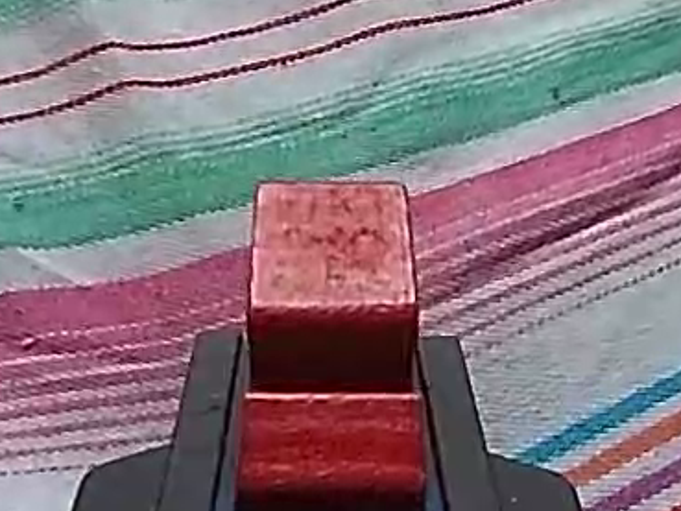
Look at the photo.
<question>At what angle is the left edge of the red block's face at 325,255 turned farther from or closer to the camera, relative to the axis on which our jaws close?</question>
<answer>Farther from the camera by 2 degrees</answer>
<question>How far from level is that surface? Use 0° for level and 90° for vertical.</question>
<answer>9 degrees</answer>
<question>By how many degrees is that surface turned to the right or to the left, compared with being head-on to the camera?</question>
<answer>To the left by 1 degree</answer>
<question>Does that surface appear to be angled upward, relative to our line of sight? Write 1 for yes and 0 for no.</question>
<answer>1</answer>
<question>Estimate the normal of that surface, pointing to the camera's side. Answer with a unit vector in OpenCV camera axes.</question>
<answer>x=0.00, y=-0.70, z=-0.71</answer>
